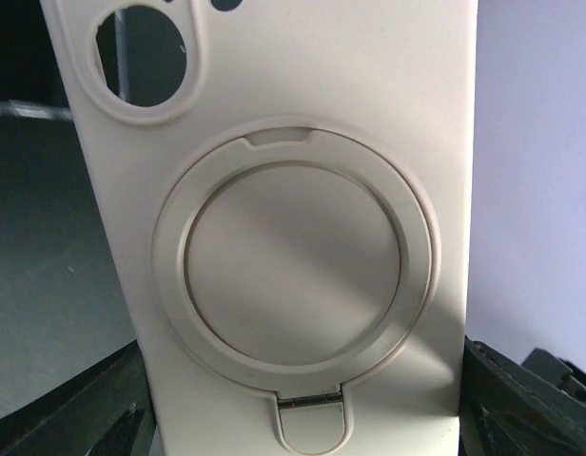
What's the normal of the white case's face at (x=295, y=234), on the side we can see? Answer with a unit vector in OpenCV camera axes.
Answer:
x=-0.01, y=0.24, z=-0.97
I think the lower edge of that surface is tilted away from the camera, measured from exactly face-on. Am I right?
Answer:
yes
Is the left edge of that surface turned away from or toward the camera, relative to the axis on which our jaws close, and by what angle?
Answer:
toward the camera by 2 degrees
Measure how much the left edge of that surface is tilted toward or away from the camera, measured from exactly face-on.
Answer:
0 degrees
